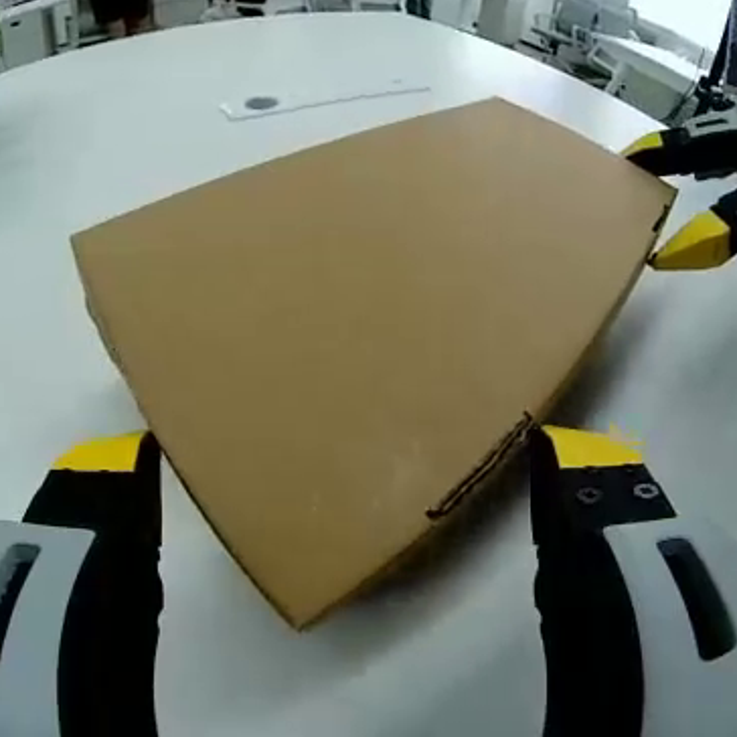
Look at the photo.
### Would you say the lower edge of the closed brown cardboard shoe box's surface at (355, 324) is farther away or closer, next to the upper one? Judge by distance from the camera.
closer

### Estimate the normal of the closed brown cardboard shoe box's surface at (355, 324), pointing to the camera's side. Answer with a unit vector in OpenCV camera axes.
(0.12, -0.54, -0.84)

